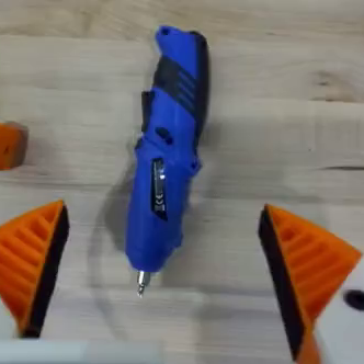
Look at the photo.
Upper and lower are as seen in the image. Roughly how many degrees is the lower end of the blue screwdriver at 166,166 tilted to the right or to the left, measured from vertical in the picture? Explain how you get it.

Ends: lower 143,296; upper 190,29
Result: 10 degrees left

